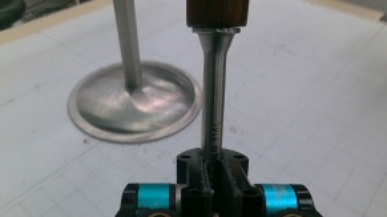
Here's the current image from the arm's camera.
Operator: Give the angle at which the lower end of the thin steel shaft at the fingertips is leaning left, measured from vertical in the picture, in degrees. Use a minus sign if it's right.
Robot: 1
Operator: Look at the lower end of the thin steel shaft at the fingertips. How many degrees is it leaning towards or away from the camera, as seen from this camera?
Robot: 1° away
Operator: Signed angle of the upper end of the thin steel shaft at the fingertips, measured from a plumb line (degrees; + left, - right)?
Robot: 7
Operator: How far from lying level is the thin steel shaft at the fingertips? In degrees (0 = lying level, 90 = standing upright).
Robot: 55°
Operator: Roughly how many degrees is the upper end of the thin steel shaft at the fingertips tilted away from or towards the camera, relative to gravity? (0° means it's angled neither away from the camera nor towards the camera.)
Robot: 35° away
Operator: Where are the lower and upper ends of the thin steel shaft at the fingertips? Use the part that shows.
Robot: 212,159 and 215,28
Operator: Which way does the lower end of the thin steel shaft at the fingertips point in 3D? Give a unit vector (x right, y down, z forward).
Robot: (-0.01, 1.00, 0.05)
